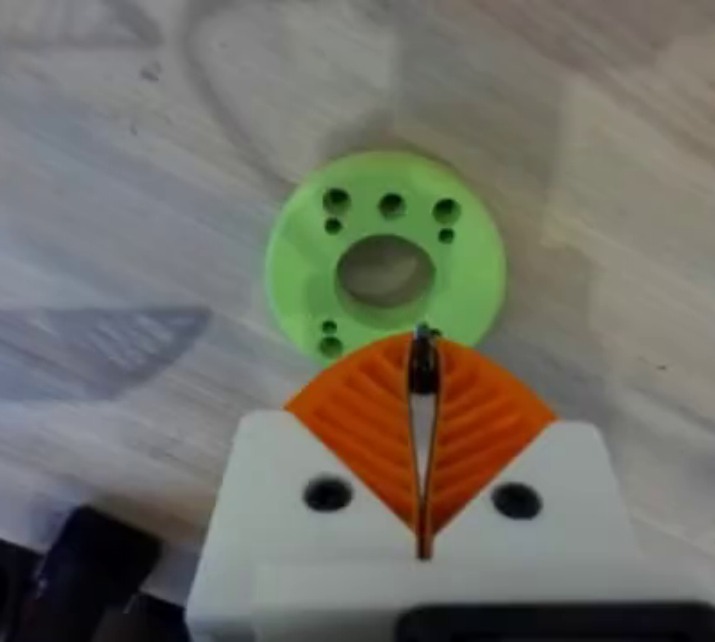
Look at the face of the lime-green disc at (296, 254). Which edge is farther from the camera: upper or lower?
the lower edge

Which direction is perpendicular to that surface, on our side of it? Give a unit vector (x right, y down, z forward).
(-0.04, 0.49, -0.87)

